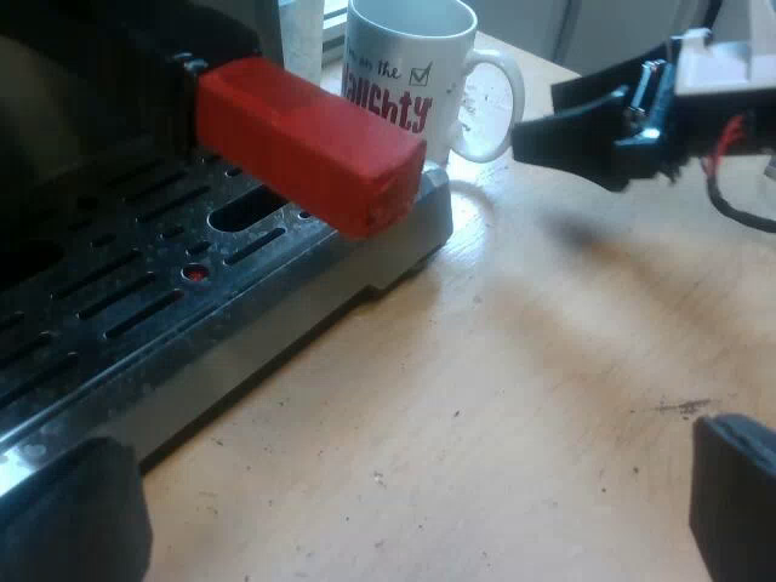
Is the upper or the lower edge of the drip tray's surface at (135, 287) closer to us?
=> The lower edge
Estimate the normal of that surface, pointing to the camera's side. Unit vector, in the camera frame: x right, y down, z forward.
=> [0.13, -0.75, -0.65]
